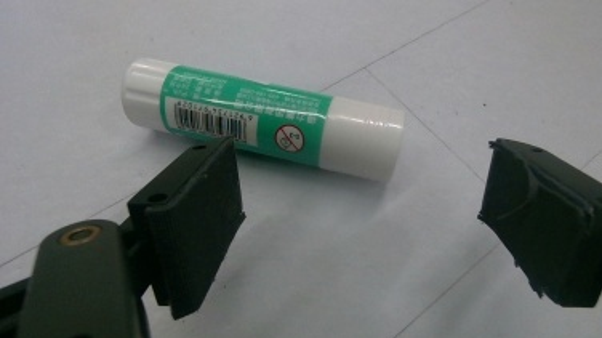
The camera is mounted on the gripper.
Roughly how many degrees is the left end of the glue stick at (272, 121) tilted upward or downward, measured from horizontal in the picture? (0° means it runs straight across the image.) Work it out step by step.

Ends: left (122, 86); right (398, 151)
Result: 13° up

